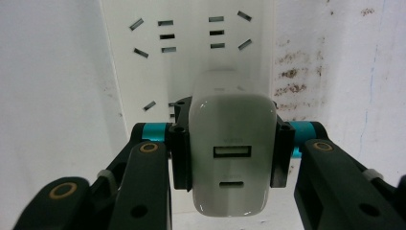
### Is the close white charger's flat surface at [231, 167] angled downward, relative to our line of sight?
yep

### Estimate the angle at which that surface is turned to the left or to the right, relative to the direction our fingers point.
0°

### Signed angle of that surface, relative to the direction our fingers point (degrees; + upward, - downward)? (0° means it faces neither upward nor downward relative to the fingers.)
-1

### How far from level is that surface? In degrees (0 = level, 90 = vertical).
3°

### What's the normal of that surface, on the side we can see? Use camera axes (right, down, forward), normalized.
[0.00, 0.33, -0.94]

